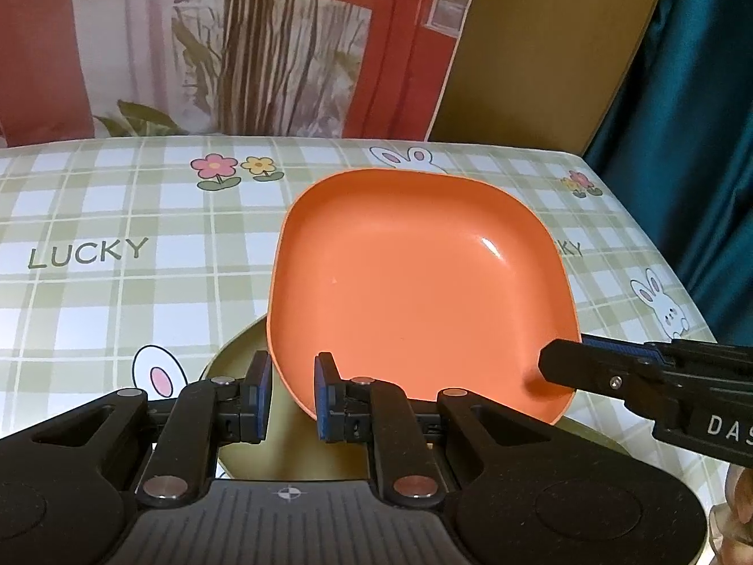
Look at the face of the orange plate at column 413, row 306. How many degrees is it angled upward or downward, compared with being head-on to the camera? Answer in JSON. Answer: {"direction": "up", "degrees": 25}
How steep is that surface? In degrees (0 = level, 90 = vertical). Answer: 13°
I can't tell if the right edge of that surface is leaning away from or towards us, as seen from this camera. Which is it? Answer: Away
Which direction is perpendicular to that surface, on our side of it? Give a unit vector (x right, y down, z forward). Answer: [0.19, -0.46, -0.87]
